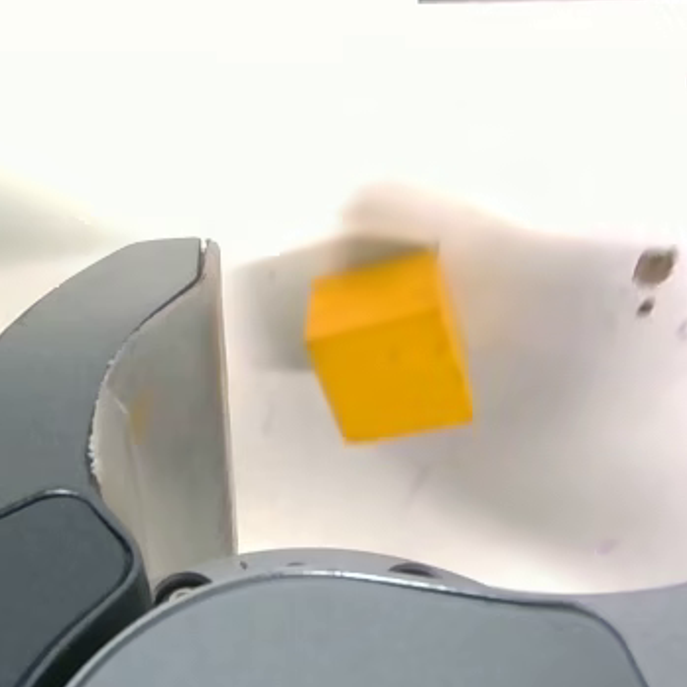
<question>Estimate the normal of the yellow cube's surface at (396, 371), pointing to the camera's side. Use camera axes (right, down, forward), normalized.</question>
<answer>(-0.02, 0.55, -0.84)</answer>
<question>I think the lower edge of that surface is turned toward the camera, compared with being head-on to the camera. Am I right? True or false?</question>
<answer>False.</answer>
